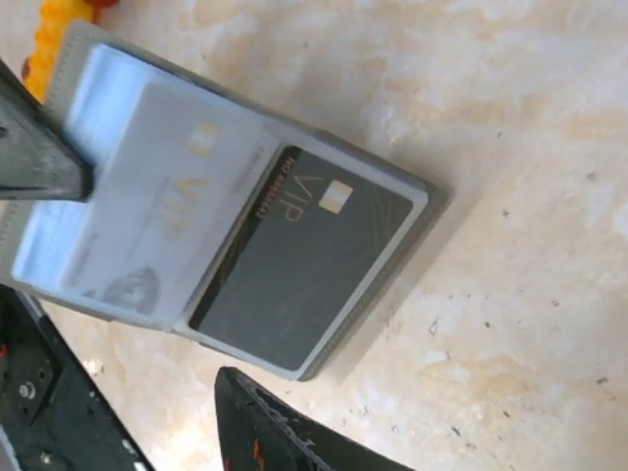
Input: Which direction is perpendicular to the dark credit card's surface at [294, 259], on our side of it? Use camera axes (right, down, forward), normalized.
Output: x=0.25, y=0.34, z=-0.91
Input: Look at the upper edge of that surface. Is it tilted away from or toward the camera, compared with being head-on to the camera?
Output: Toward
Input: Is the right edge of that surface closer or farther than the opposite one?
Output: Farther
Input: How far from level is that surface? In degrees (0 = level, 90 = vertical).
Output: 50°
